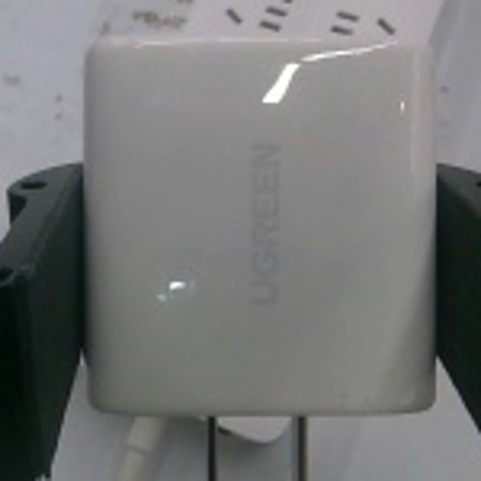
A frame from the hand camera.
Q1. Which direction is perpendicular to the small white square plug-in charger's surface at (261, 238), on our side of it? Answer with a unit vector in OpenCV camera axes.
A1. x=0.08, y=0.07, z=-0.99

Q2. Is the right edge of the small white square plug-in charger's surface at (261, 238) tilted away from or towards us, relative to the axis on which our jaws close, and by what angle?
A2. away by 1°

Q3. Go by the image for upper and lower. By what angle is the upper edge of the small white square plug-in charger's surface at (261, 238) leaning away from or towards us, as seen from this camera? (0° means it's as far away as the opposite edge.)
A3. towards by 4°

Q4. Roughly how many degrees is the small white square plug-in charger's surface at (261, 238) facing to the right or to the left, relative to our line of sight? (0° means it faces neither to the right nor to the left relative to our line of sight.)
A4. right by 7°

